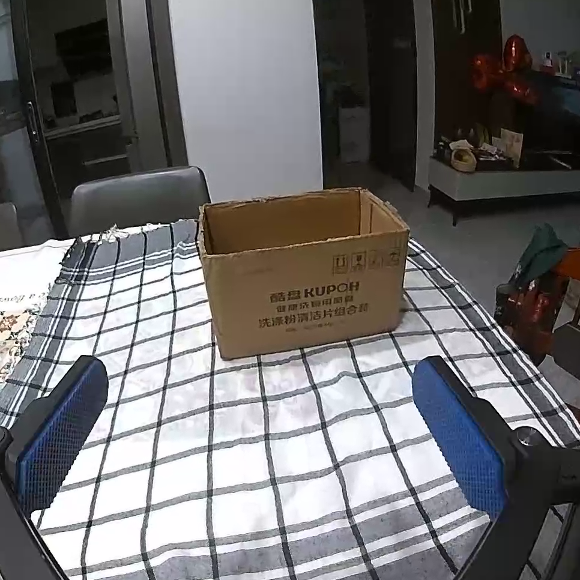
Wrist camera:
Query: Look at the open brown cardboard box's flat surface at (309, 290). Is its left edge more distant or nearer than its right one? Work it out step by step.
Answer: Normal (right, down, forward): x=0.19, y=0.57, z=-0.80
Result: Nearer.
